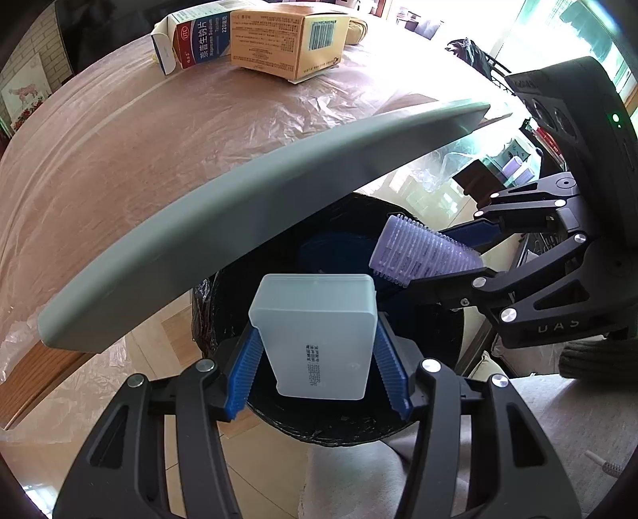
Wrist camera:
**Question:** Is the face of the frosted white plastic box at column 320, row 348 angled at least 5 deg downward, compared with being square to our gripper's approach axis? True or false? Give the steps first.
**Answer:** Normal (right, down, forward): [-0.07, 0.49, -0.87]
Fingers: [-0.02, -0.26, 0.97]
Result: true

